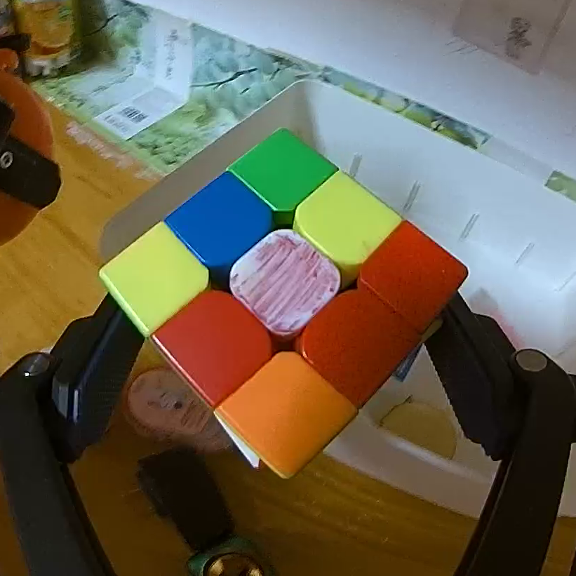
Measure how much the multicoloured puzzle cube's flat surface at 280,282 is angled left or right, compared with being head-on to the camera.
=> 2 degrees right
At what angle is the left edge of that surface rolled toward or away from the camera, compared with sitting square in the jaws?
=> 3 degrees toward
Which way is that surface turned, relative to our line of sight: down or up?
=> Up
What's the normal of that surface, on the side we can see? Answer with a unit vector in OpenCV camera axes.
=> (0.06, -0.35, -0.94)
